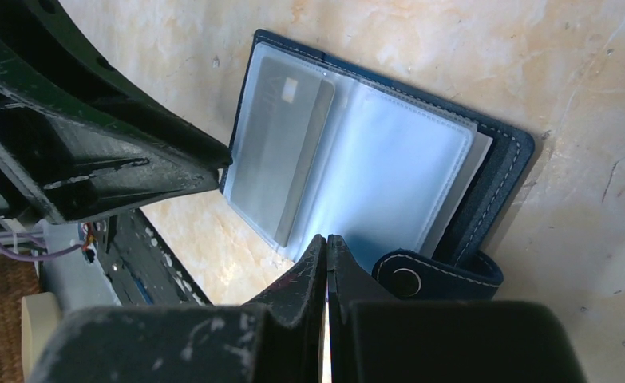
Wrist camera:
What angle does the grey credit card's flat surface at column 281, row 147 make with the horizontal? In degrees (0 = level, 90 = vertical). 1°
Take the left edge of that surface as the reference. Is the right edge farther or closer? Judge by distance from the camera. closer
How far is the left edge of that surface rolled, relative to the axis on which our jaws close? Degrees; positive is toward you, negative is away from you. -41
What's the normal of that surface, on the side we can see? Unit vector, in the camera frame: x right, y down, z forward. (-0.71, 0.06, -0.71)
